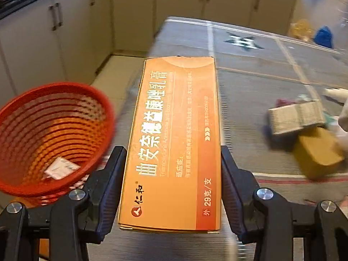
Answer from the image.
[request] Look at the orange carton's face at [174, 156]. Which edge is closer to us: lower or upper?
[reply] lower
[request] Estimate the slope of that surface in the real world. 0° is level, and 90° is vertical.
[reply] 15 degrees
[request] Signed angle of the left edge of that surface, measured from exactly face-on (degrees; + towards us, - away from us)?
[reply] 2
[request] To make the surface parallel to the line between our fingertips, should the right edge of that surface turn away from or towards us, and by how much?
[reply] 0 degrees
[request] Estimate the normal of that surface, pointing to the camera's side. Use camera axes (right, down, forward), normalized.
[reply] [0.02, -0.47, -0.88]
